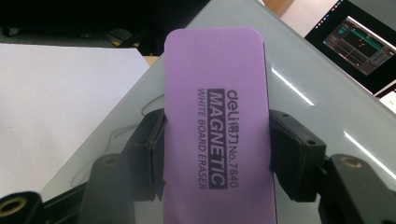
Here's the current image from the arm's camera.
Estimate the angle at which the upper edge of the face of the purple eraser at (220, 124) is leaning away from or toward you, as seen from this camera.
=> away from me by 6 degrees
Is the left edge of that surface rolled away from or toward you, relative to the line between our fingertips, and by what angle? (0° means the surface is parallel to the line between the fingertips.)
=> away from me by 4 degrees
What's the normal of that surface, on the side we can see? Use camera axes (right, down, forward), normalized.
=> x=-0.06, y=-0.16, z=-0.98
